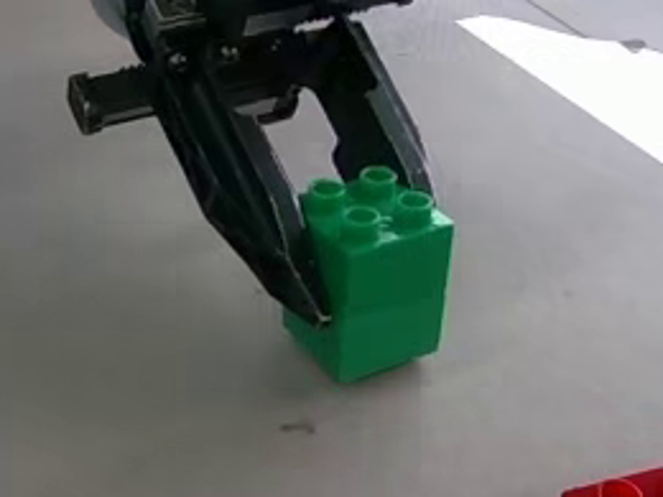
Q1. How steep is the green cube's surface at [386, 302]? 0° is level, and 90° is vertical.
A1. 84°

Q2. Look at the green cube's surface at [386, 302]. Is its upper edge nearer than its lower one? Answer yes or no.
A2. yes

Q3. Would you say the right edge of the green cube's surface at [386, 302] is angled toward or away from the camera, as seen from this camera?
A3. away

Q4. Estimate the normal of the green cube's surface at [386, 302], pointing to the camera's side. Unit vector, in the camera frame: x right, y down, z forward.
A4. [0.44, 0.45, -0.78]

